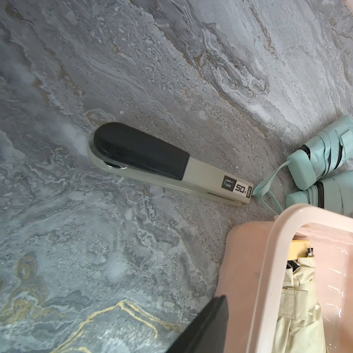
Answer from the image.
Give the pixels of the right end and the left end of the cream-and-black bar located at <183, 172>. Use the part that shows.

<250, 196> and <91, 138>

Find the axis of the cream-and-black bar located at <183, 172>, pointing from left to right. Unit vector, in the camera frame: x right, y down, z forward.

x=0.90, y=0.33, z=0.28

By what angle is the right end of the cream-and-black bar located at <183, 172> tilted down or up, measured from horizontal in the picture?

Down by 20 deg

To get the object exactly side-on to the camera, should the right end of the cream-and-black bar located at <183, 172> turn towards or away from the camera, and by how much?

Turn it towards the camera by 19 deg

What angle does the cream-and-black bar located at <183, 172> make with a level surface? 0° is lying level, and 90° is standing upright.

10 deg

